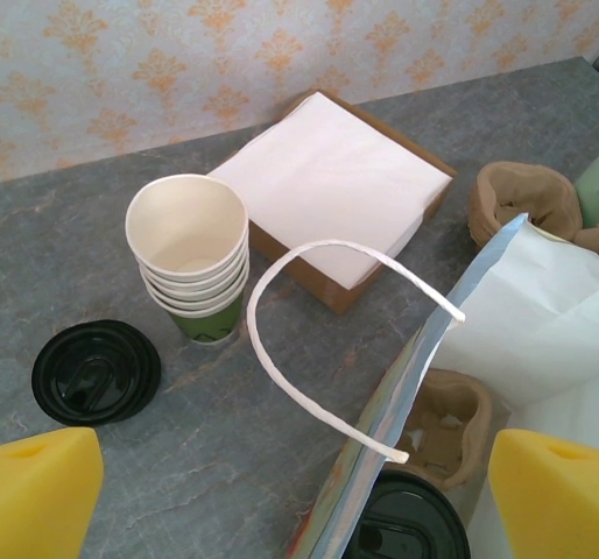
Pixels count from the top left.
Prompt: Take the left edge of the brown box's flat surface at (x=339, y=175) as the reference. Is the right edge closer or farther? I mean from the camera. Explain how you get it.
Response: Normal (right, down, forward): (0.09, -0.46, -0.88)
Result: Farther

